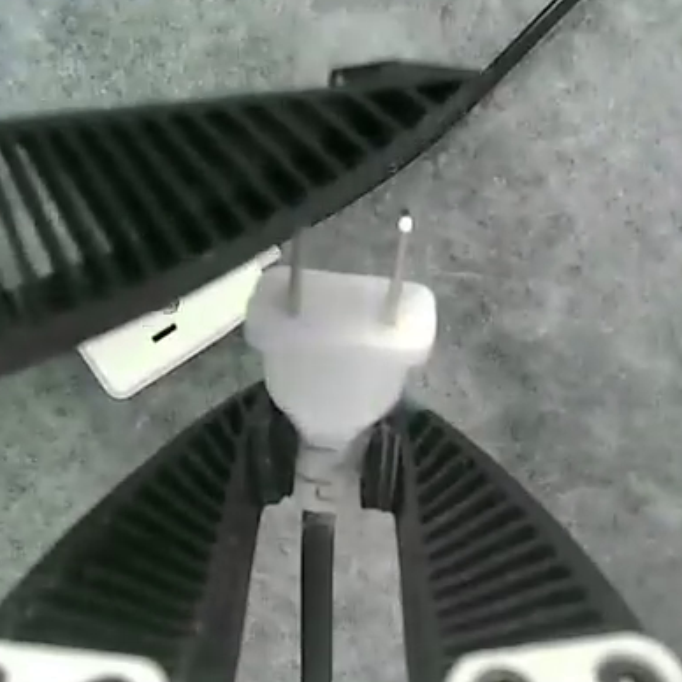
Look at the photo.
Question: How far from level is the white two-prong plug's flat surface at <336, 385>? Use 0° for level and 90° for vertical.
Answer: 30°

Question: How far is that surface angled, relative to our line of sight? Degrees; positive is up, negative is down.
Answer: -40

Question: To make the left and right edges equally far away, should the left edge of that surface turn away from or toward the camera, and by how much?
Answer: Turn it 9° toward the camera

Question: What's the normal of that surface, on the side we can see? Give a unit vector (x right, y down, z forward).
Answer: x=-0.12, y=0.59, z=-0.80

